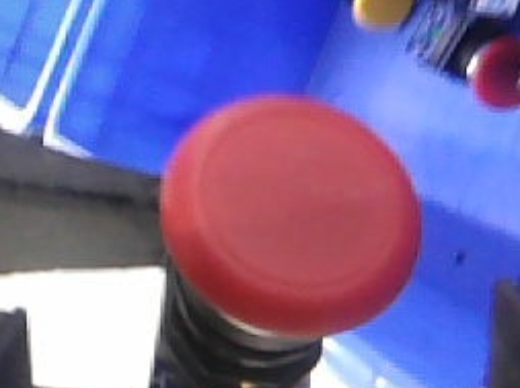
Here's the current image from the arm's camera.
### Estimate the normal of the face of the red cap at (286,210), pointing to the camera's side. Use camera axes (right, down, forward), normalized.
[0.11, -0.45, -0.89]

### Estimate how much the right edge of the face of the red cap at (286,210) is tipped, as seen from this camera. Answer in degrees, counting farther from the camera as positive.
9

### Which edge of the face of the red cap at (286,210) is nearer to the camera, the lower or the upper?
lower

